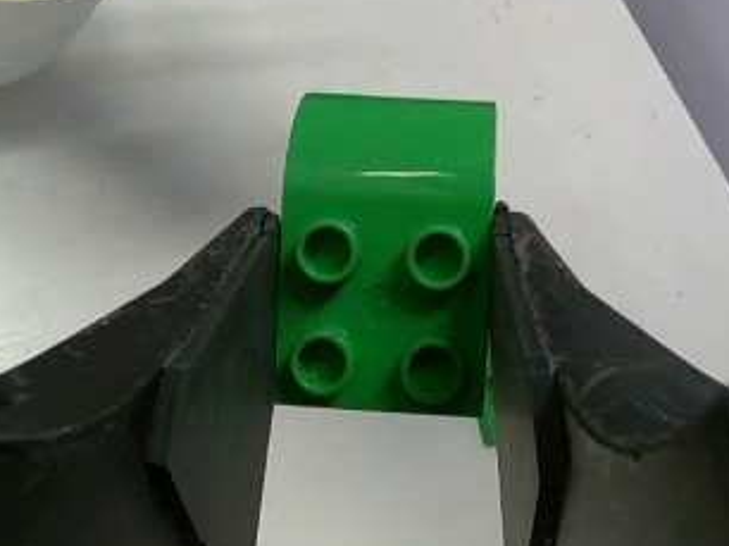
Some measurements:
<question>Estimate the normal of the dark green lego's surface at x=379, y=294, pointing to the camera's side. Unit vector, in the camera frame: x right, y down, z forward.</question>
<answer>x=-0.10, y=0.19, z=-0.98</answer>
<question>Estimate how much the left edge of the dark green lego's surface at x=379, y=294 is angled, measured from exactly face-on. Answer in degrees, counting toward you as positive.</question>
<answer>-5</answer>
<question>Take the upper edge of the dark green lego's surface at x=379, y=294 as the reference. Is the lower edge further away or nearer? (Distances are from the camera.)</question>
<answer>Further away</answer>
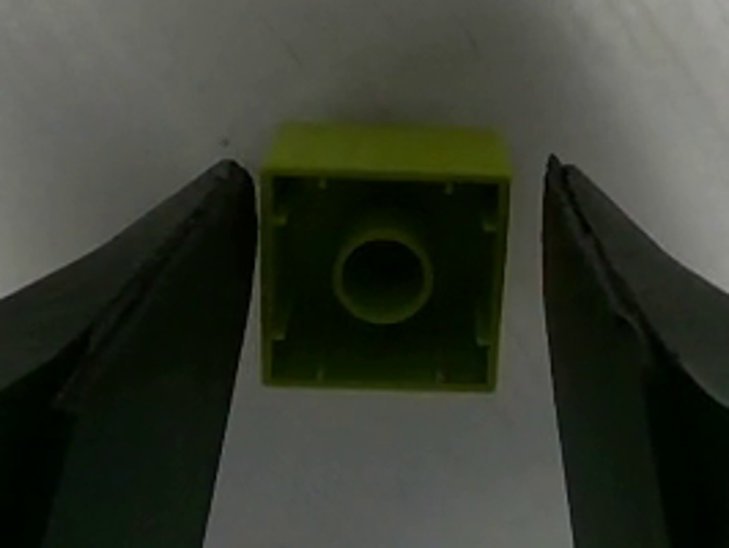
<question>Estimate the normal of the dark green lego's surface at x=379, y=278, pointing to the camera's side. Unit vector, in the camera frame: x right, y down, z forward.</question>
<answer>x=-0.03, y=0.41, z=-0.91</answer>
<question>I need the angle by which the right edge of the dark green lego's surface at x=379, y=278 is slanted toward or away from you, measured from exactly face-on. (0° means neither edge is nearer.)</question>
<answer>Toward me by 1 degree</answer>
